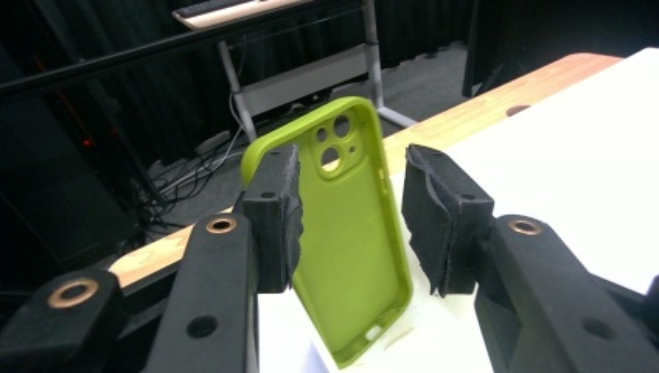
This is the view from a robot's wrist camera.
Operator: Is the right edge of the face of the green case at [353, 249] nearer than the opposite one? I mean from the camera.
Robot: no
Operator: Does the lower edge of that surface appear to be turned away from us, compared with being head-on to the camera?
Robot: yes
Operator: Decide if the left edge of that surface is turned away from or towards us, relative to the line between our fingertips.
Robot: towards us
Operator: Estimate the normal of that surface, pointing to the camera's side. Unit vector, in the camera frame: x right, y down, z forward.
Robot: [0.57, 0.24, -0.79]
